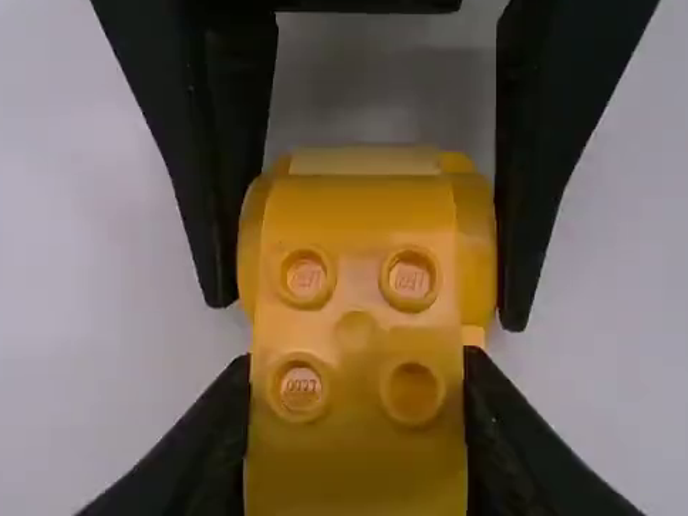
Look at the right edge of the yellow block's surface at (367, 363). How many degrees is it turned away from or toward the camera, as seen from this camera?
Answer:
1° toward
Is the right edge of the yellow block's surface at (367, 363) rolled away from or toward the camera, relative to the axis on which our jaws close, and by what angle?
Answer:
1° toward
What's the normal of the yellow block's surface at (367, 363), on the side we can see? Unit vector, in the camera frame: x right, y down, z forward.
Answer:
x=-0.05, y=-0.17, z=-0.98
